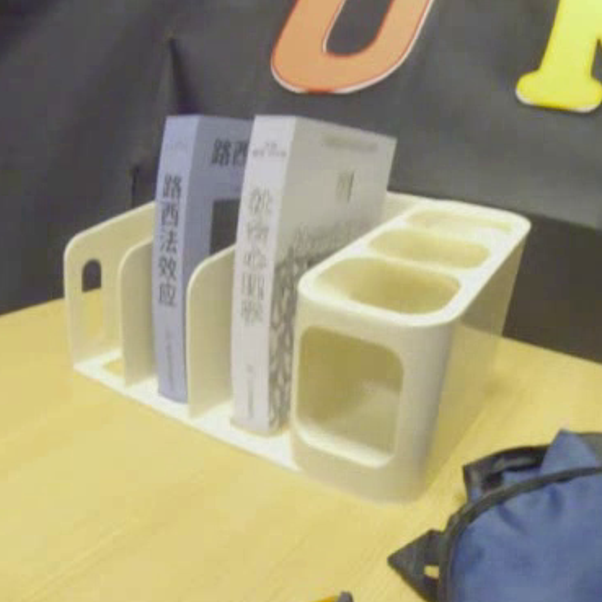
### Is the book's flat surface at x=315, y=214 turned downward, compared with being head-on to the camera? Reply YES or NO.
YES

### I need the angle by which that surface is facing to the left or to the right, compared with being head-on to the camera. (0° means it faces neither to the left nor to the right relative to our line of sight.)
to the right by 61°

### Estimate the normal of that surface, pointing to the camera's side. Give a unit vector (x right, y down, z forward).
x=0.85, y=0.23, z=-0.47

